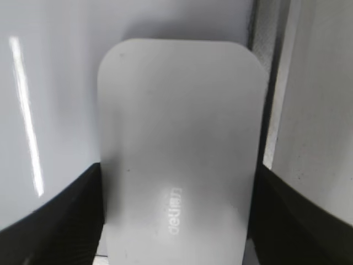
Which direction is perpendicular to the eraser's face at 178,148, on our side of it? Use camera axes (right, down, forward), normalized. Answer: (-0.04, 0.27, -0.96)
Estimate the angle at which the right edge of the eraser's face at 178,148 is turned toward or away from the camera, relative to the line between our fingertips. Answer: toward by 4 degrees
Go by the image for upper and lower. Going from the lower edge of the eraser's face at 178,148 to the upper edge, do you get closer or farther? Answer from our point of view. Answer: closer
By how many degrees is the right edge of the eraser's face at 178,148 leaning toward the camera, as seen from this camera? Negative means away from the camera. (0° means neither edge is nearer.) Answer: 2
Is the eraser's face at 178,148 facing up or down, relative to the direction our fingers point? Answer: up
